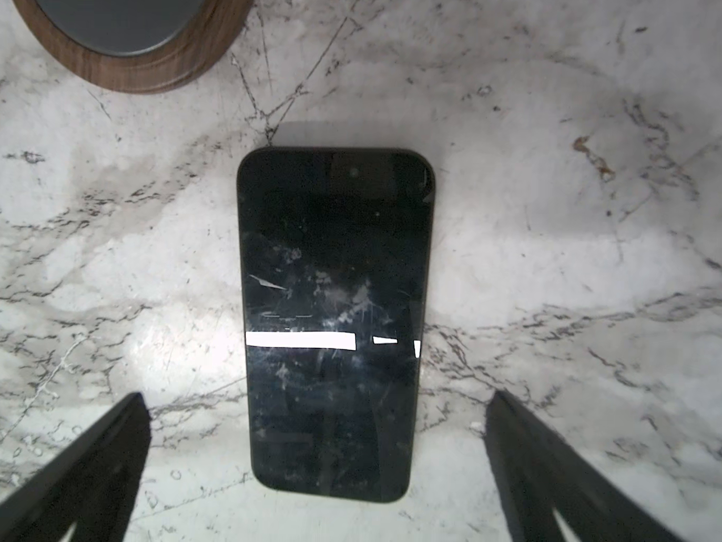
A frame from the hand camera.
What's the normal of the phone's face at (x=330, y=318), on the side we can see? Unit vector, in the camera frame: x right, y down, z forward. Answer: [0.00, 0.40, -0.92]
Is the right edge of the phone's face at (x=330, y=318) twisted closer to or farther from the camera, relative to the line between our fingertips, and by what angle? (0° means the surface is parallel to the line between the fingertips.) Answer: Closer to the camera by 7 degrees.
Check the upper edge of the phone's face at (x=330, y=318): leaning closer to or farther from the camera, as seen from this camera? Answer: Closer to the camera.
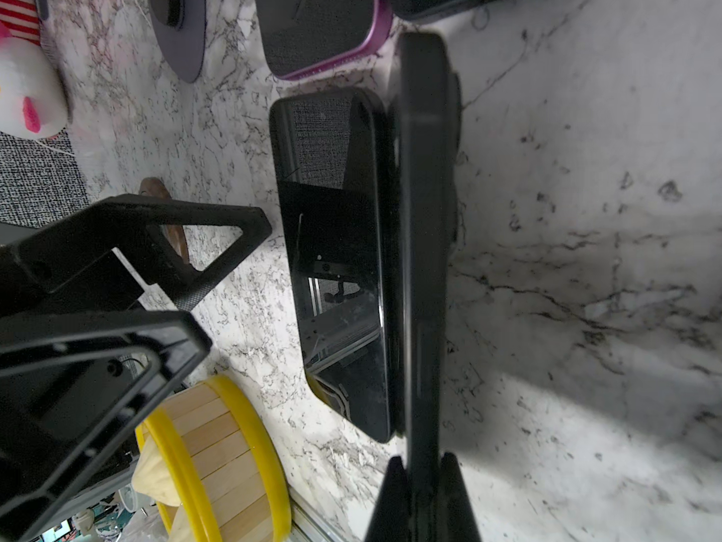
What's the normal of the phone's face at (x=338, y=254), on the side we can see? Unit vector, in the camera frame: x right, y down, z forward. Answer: [-0.74, 0.25, -0.62]
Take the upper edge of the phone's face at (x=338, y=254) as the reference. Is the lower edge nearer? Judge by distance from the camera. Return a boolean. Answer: False
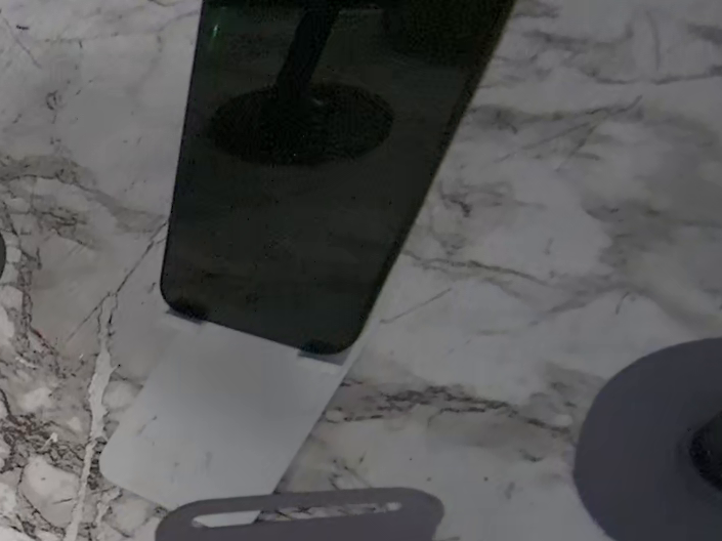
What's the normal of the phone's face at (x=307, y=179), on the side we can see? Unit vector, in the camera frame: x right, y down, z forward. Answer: [-0.31, 0.57, -0.76]
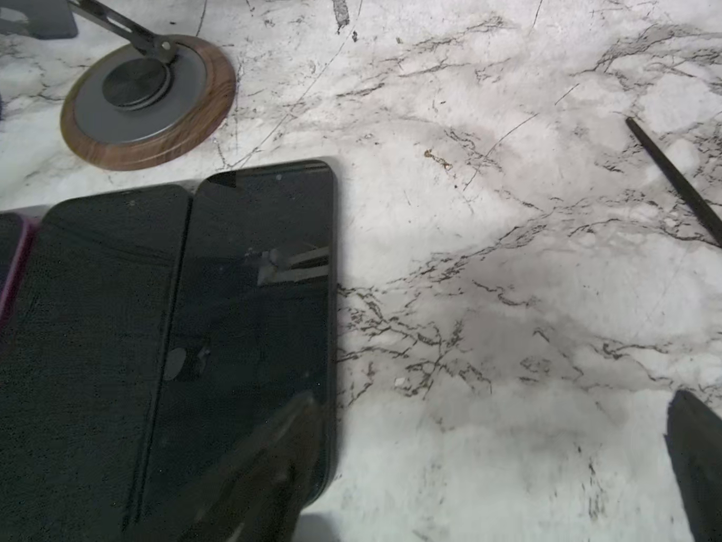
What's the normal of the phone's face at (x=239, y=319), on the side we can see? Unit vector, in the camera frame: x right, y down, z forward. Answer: [-0.32, -0.26, -0.91]
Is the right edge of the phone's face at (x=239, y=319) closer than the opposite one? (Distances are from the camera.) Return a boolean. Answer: True
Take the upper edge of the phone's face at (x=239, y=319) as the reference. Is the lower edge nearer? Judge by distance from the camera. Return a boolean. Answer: True
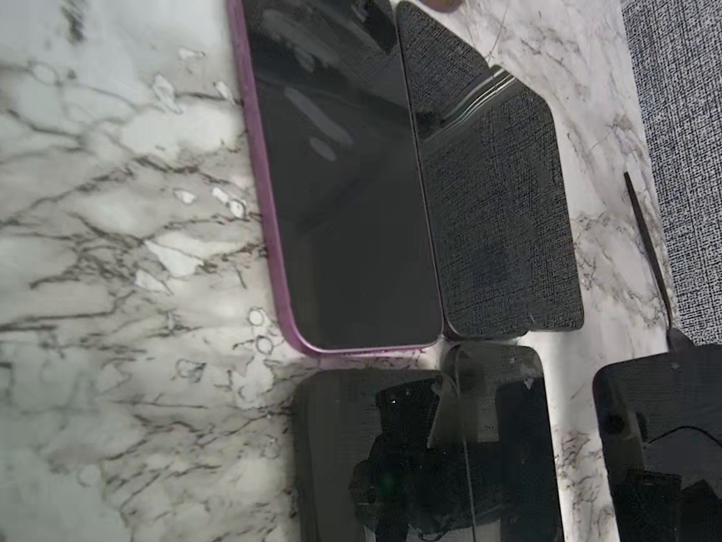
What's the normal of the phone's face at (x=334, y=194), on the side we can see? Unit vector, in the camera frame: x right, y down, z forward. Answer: [0.58, -0.31, -0.75]
